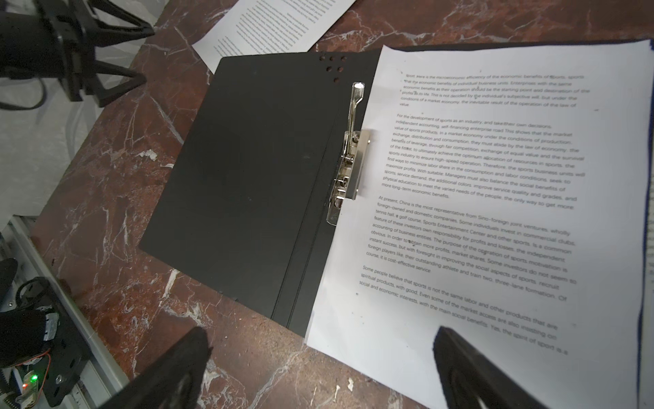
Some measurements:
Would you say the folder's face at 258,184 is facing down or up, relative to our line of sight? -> Up
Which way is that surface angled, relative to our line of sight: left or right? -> Left
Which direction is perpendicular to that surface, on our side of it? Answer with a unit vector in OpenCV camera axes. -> [-0.30, -0.29, -0.91]
